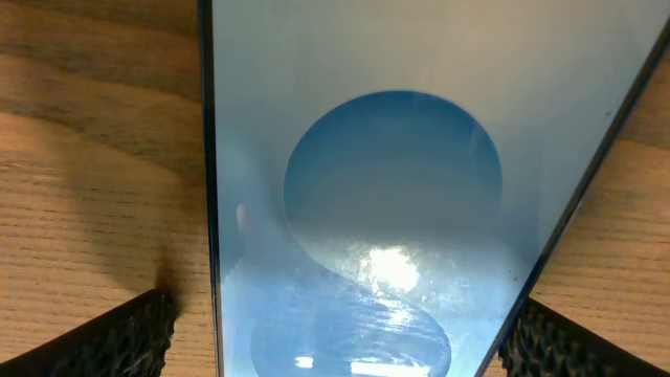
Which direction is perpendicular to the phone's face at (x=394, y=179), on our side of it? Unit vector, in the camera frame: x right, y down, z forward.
x=-0.02, y=0.45, z=-0.89

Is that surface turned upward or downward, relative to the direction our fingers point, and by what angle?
Down by 1 degree.

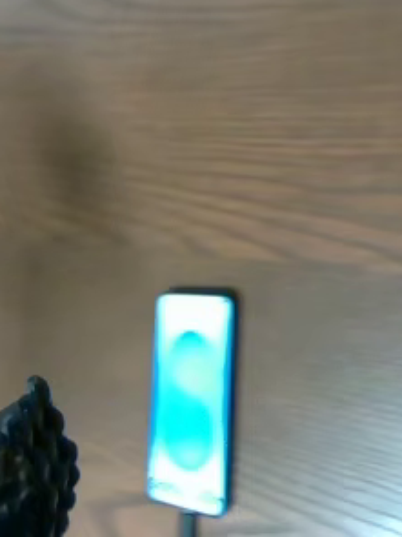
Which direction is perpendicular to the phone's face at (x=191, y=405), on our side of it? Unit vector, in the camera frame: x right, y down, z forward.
x=-0.67, y=-0.04, z=-0.74

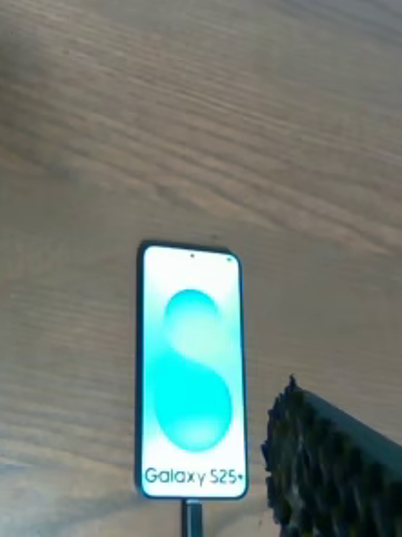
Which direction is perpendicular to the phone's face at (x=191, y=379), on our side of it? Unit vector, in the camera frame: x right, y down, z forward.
x=0.52, y=-0.16, z=-0.84

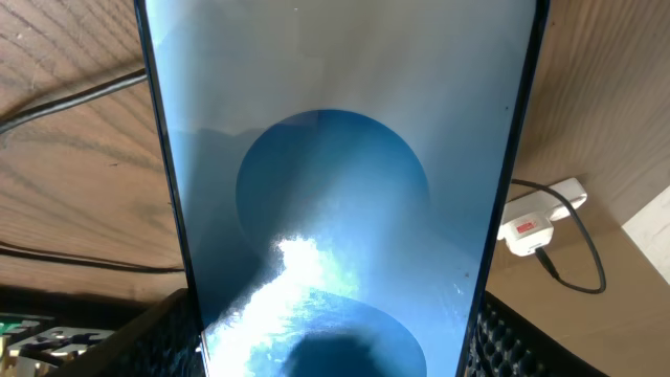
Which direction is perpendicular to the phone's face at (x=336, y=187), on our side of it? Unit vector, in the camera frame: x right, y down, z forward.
x=0.00, y=0.35, z=-0.94

